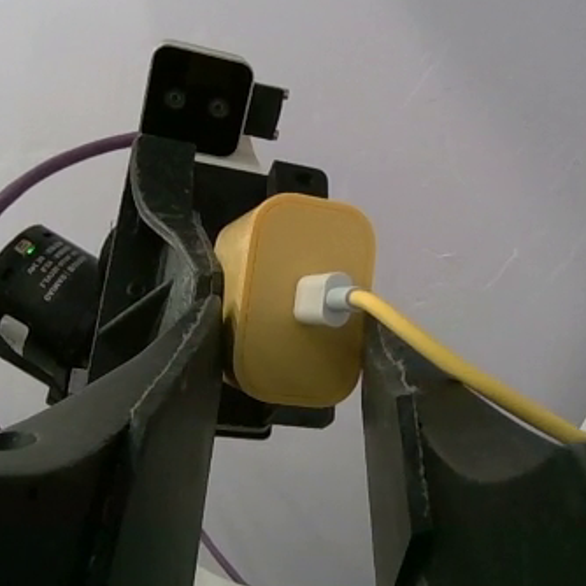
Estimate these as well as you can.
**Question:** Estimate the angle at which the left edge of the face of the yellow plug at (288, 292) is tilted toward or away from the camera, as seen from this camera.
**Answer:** Toward the camera by 14°.

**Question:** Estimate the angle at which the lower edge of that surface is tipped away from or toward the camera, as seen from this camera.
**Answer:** Toward the camera by 8°.

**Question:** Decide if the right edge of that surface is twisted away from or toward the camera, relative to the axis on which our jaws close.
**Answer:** Away from the camera.

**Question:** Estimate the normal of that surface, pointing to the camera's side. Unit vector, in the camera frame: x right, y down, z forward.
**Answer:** [0.24, -0.13, -0.96]

